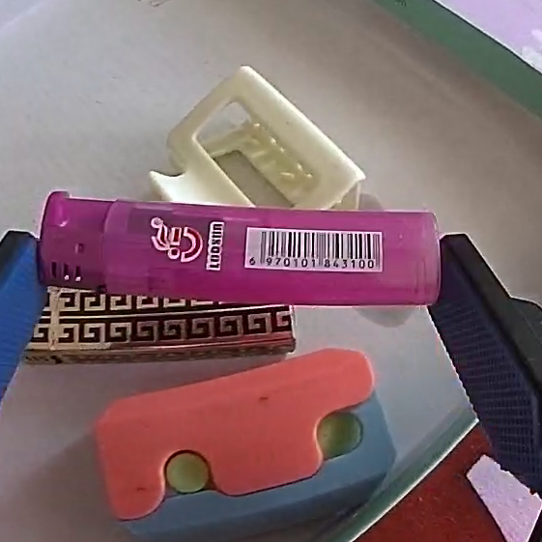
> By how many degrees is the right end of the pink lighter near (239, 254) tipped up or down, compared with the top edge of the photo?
Down by 3 deg
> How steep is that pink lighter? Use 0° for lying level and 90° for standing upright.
3 deg
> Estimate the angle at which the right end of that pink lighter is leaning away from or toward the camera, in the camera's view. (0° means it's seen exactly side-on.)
Toward by 4 deg
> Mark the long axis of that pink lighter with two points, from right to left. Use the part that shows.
(439, 257) and (39, 237)
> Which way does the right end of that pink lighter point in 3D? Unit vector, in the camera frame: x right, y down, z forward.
(1.00, 0.04, 0.00)
